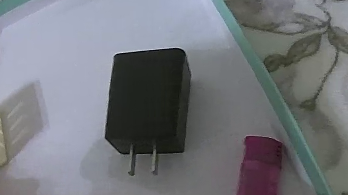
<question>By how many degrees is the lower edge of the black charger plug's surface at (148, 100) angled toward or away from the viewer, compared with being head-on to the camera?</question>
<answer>26 degrees toward.</answer>
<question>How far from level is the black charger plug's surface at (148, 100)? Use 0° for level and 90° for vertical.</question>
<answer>8 degrees.</answer>
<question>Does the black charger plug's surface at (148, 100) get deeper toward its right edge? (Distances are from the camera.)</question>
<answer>Nope.</answer>
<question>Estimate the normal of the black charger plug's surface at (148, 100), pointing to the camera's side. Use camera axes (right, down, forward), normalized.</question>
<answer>(-0.20, -0.43, -0.88)</answer>
